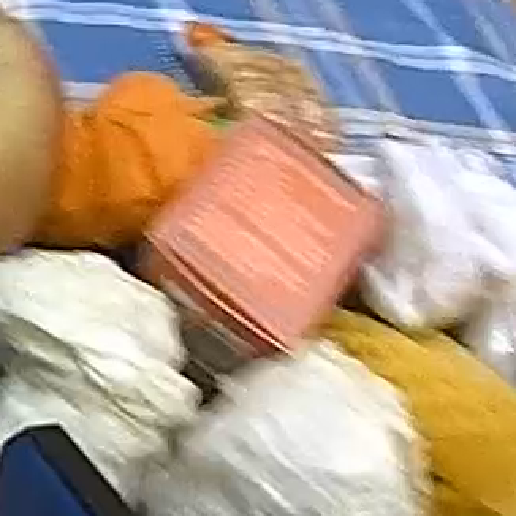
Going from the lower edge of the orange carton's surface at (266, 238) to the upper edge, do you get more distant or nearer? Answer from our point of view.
More distant
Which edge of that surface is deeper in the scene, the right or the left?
Right
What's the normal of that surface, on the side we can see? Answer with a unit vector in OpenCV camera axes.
[0.29, -0.45, -0.85]
